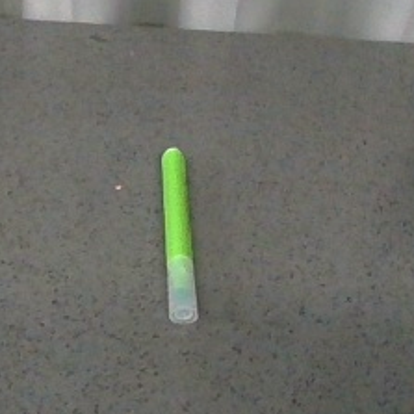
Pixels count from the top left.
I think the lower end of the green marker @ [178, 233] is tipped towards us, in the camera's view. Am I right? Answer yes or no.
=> yes
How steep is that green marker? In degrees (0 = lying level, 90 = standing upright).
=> 2°
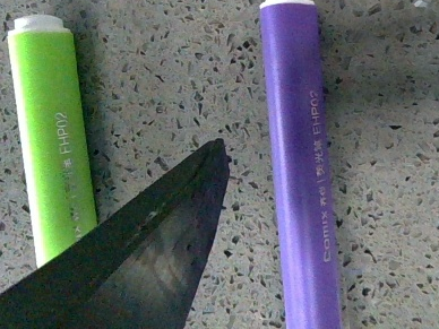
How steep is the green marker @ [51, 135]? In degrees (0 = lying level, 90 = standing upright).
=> 3°
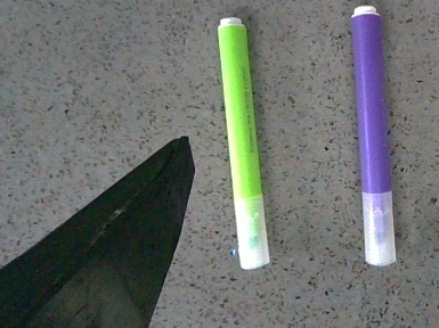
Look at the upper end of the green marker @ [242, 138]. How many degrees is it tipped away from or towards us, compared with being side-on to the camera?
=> 0°
